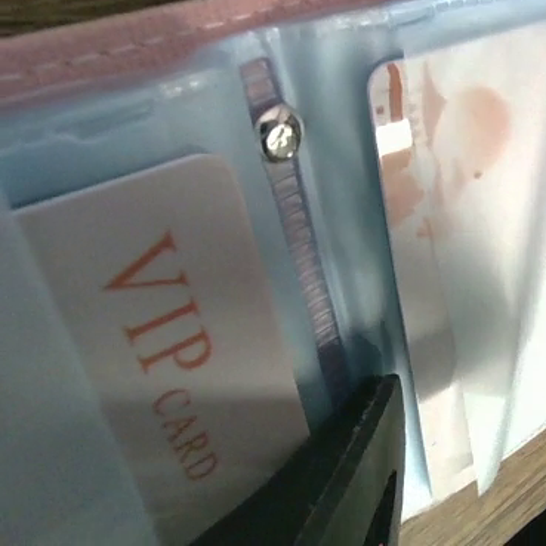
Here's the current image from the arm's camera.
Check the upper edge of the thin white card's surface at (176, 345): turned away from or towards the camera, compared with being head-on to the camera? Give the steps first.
Normal (right, down, forward): (0.45, 0.40, -0.80)
Result: Towards.
